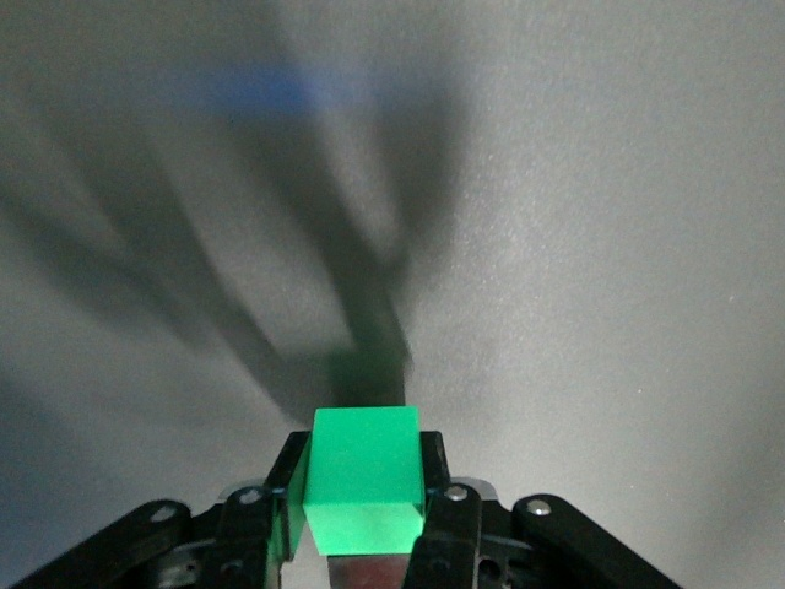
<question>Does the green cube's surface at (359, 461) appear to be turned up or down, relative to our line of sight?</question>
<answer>up</answer>
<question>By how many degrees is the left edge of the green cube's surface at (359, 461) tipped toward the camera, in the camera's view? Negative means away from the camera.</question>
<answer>-5</answer>
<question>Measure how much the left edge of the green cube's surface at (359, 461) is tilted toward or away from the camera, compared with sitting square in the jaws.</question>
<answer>0 degrees</answer>
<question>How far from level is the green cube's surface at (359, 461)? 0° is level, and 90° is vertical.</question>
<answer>90 degrees</answer>
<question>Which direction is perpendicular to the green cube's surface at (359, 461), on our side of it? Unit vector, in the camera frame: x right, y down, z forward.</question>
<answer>[-0.02, -0.79, -0.61]</answer>
